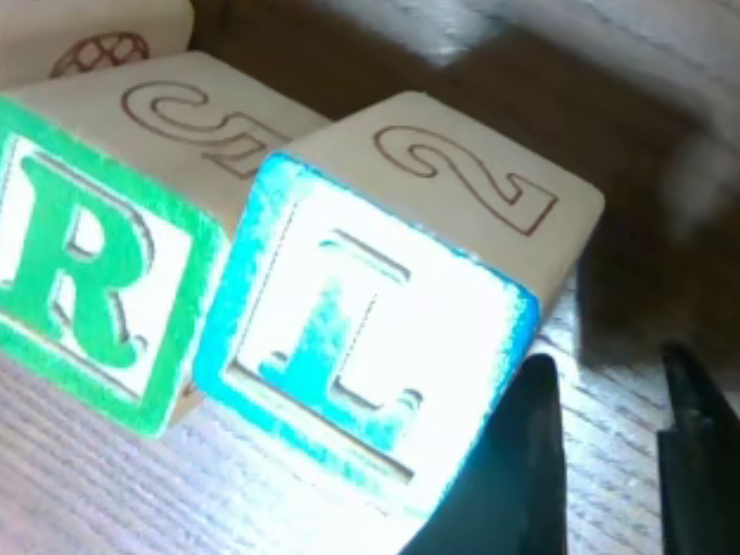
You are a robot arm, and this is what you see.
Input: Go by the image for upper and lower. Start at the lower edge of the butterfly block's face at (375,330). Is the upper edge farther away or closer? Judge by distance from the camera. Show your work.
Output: Normal (right, down, forward): (-0.43, 0.37, -0.83)
Result: Closer.
